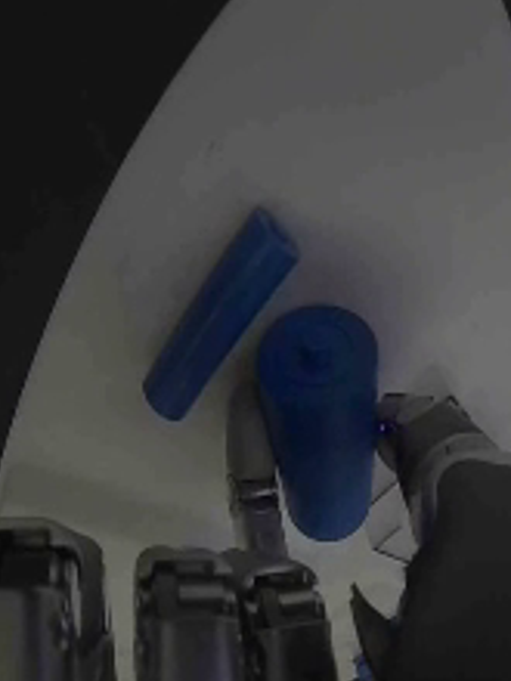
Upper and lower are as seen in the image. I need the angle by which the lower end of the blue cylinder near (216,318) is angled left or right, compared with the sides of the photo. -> Left by 35°
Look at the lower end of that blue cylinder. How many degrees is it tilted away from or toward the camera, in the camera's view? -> Away by 24°
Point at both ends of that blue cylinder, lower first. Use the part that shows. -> (156,410) and (281,230)
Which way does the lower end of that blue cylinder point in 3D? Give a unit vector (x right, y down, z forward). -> x=-0.64, y=0.68, z=0.37
